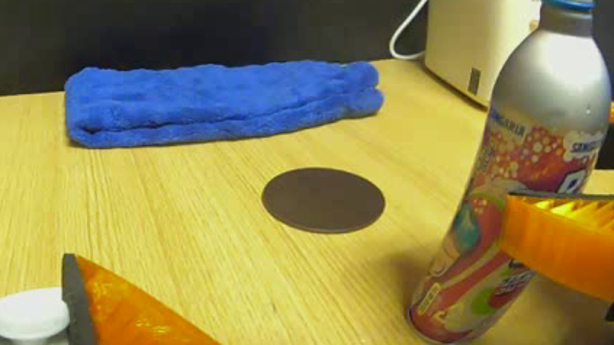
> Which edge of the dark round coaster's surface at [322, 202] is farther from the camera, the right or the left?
the right edge
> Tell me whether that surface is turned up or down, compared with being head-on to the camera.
up
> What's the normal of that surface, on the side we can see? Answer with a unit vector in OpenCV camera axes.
(0.08, -0.87, -0.48)
